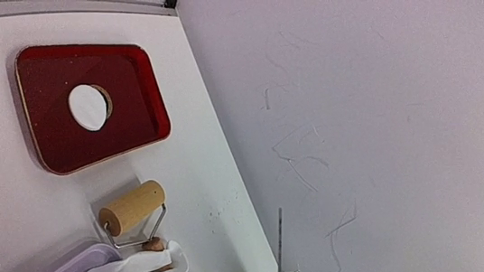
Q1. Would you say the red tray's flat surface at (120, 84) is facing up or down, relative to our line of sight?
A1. up

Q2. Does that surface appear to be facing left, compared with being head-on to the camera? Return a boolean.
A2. false

